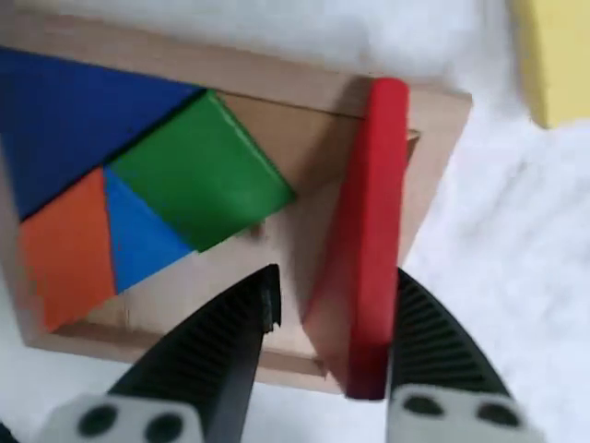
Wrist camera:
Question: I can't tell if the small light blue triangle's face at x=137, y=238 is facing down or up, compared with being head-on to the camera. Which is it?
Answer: Down

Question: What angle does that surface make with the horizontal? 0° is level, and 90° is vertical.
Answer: 2 degrees

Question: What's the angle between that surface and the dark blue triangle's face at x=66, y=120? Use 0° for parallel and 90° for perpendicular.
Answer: 1 degree

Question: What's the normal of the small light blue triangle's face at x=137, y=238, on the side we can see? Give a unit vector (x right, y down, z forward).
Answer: x=-0.05, y=0.52, z=-0.85

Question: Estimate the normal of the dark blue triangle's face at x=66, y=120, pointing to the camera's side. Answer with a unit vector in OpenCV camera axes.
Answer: x=-0.04, y=0.54, z=-0.84

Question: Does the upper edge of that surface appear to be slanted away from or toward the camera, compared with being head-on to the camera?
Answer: Toward the camera

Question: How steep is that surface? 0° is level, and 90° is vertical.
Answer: 1 degree

